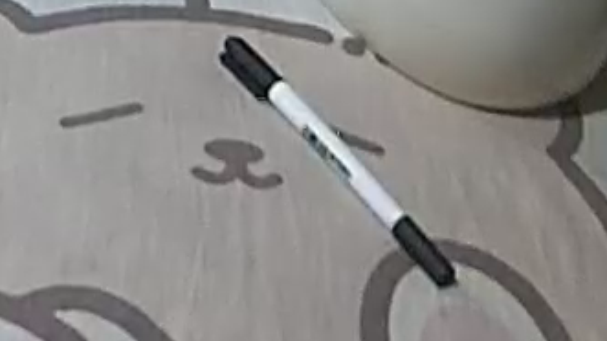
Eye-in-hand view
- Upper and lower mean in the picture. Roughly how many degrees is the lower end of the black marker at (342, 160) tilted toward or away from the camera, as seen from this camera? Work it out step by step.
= Ends: lower (453, 284); upper (226, 40)
Axis, upper to lower (right, down, forward): (0.59, 0.62, -0.52)
Result: Toward by 31°.
